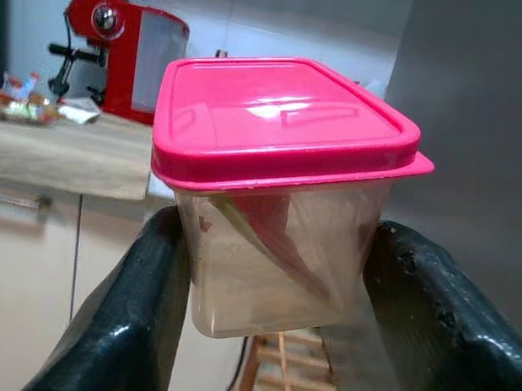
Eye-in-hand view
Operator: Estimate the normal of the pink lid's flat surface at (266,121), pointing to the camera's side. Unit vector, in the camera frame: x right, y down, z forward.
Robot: (0.04, -0.86, -0.51)
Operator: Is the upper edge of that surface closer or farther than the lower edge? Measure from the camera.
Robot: Farther.
